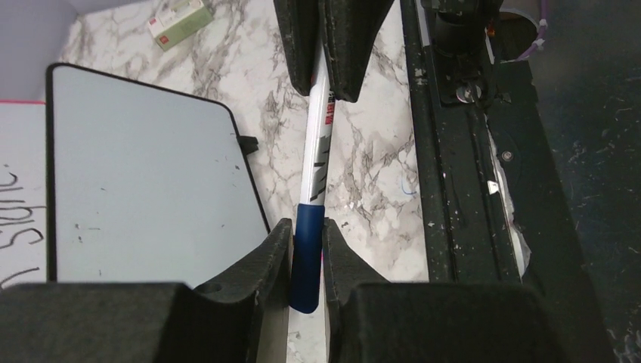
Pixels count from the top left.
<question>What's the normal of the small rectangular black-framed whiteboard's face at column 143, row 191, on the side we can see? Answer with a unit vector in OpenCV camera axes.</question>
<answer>[0.62, -0.55, -0.55]</answer>
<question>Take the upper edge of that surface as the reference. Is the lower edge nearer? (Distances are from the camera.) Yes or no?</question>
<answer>Yes.</answer>
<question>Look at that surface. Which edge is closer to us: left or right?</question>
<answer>Left.</answer>
